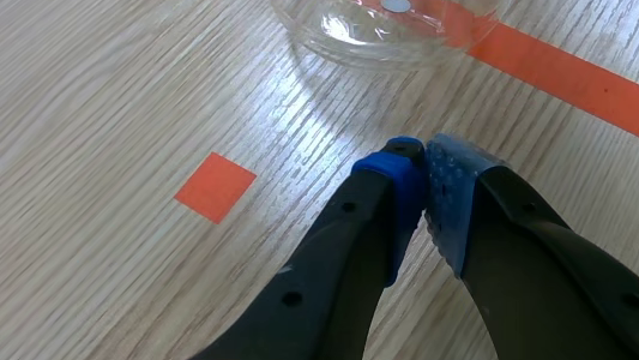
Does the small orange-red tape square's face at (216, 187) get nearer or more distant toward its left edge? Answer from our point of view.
More distant
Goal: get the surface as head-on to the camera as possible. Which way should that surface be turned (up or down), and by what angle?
Turn it 24° down
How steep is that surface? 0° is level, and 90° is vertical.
0°
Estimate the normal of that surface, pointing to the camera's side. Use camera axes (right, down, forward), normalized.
x=-0.21, y=-0.39, z=-0.90
